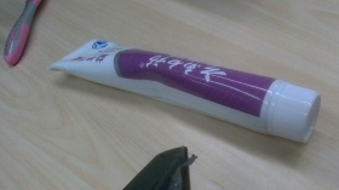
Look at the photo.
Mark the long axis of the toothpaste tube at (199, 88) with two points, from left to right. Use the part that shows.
(52, 48) and (316, 119)
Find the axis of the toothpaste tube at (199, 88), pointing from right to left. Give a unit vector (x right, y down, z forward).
(-0.73, -0.20, 0.66)
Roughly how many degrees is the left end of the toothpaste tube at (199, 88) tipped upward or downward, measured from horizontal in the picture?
15° upward.
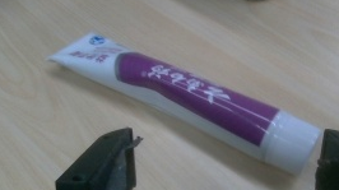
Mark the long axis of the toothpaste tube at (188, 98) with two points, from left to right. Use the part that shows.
(56, 39) and (311, 152)
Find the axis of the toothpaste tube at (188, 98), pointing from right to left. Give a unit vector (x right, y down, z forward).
(-0.77, -0.35, 0.54)
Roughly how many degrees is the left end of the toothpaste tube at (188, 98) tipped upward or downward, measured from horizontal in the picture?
24° upward.
